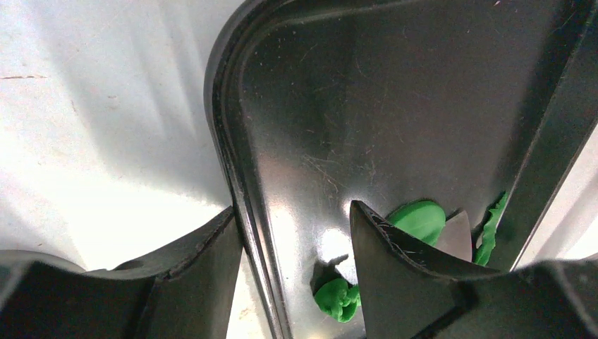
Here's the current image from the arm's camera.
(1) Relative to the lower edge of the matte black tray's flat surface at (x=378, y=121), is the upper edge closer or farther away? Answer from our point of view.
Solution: closer
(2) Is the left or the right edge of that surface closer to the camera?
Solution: left
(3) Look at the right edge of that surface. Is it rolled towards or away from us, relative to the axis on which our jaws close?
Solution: away
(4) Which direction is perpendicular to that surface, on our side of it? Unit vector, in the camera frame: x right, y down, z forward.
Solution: x=0.40, y=0.51, z=-0.76
